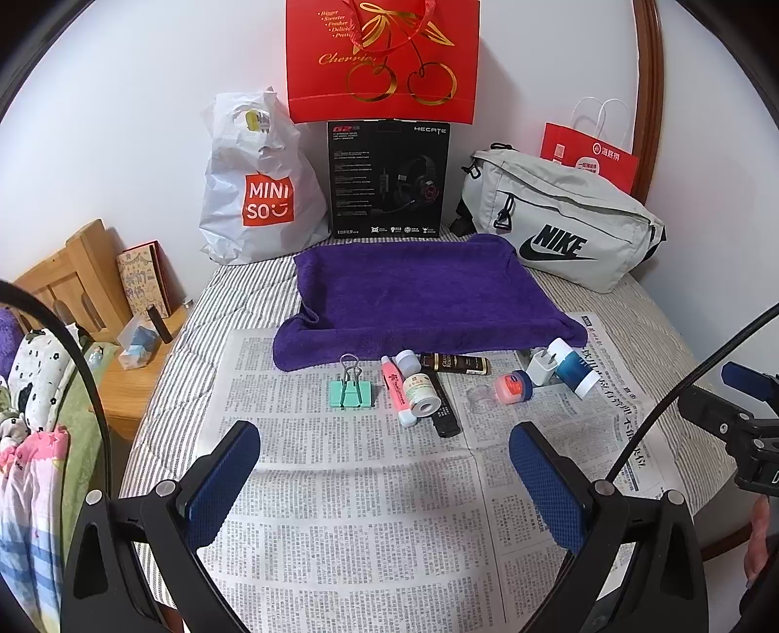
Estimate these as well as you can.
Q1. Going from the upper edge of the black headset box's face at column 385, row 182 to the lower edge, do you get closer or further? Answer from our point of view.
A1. further

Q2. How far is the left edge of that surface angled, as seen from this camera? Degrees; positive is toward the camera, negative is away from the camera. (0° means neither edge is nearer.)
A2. 4

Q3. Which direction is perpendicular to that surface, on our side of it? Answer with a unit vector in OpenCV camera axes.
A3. (0.08, 0.66, -0.75)

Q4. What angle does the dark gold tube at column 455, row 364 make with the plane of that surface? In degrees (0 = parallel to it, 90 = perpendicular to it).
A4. 10 degrees

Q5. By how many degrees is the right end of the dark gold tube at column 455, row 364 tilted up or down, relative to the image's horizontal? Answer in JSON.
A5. {"direction": "down", "degrees": 5}

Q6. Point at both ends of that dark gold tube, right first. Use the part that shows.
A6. column 491, row 367 and column 419, row 360

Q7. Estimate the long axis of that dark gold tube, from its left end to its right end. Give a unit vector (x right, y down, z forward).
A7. (0.99, 0.09, -0.04)

